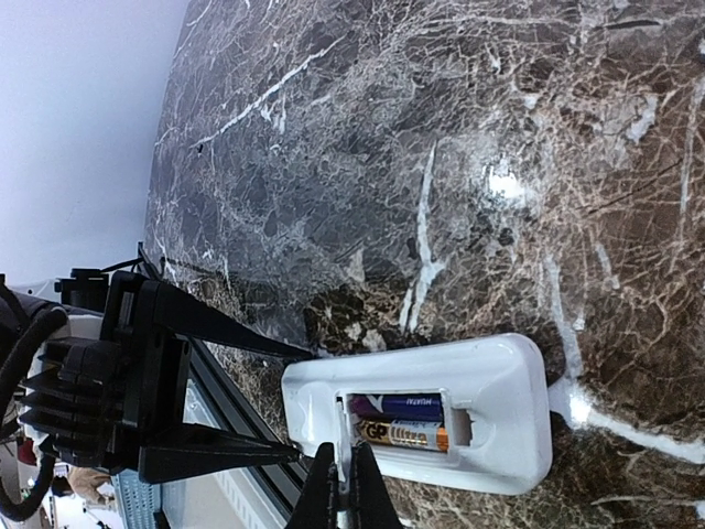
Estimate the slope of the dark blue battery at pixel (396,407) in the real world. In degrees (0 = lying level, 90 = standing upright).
2 deg.
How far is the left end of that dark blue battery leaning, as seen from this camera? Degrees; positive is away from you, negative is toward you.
42
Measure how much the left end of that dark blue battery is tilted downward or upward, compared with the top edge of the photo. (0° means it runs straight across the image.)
0 deg.
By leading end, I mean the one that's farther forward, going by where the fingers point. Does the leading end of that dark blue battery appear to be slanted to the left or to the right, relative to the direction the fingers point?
Left.
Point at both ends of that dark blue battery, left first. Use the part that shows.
(349,406) and (443,406)
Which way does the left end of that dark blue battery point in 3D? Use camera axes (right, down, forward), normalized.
x=-0.67, y=0.26, z=0.70
